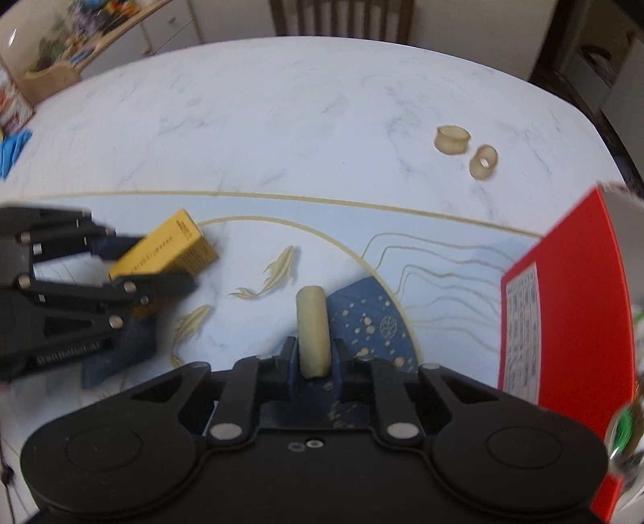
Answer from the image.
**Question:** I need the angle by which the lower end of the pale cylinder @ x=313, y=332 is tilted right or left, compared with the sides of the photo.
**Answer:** right by 3 deg

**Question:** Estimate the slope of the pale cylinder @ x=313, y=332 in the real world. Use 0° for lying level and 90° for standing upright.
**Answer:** 7 deg

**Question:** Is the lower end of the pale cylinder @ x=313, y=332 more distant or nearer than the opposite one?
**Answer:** nearer

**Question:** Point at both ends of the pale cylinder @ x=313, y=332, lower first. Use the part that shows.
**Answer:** x=316, y=378 and x=311, y=285

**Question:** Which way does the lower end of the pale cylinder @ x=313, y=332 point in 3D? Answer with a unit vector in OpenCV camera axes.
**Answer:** (0.06, 0.85, -0.52)

